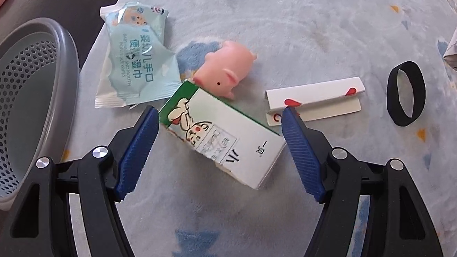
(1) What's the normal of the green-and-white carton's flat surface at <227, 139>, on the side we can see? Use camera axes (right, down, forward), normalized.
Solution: (-0.05, -0.17, -0.98)
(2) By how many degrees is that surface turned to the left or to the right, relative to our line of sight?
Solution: To the left by 3 deg.
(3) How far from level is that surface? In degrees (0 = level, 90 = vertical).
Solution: 4 deg.
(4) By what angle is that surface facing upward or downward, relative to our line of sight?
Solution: Upward by 7 deg.
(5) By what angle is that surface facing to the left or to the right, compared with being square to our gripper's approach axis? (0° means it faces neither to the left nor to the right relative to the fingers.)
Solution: To the left by 8 deg.
